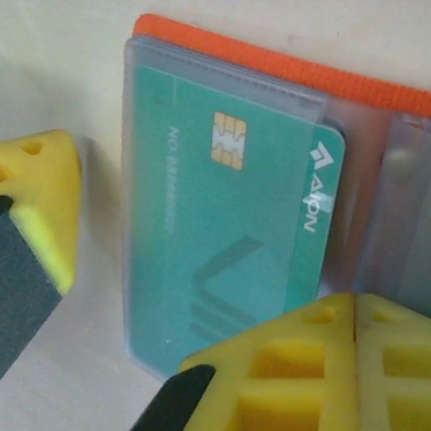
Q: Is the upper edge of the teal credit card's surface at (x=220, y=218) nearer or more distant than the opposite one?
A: nearer
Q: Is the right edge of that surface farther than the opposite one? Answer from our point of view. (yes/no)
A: no
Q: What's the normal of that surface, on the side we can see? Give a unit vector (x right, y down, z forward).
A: [-0.64, 0.36, -0.68]
